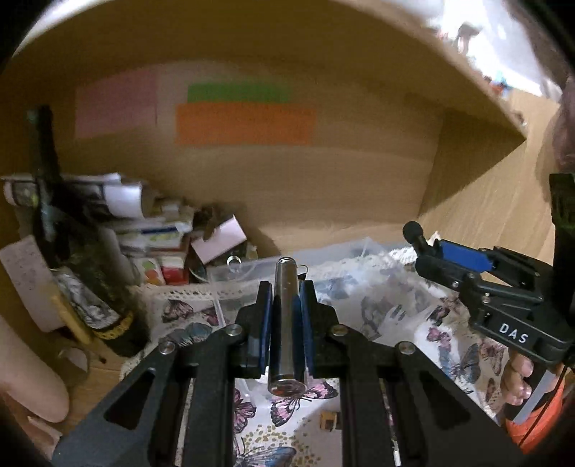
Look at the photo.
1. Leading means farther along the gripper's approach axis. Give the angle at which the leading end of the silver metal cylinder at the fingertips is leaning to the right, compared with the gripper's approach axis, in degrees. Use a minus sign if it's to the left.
1
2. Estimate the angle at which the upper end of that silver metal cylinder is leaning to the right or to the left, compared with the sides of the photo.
0°
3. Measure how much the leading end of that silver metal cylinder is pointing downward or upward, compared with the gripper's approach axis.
8° upward
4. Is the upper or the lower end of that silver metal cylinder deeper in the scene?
The upper end
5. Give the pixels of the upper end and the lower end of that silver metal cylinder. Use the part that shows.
(287, 257) and (286, 396)
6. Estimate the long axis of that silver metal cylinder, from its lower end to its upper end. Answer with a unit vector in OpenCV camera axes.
[0.00, -0.41, 0.91]
